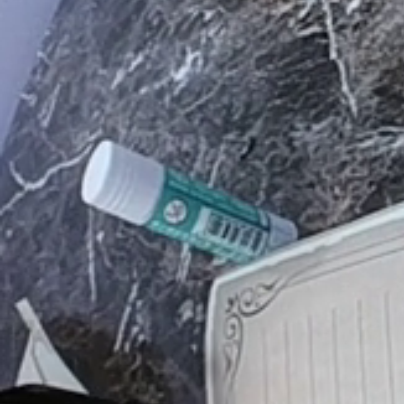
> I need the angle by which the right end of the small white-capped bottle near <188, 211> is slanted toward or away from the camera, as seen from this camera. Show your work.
Ends: right <291, 251>; left <86, 168>
Axis, left to right (right, down, forward): (0.82, 0.31, 0.48)
Result: away from the camera by 28°
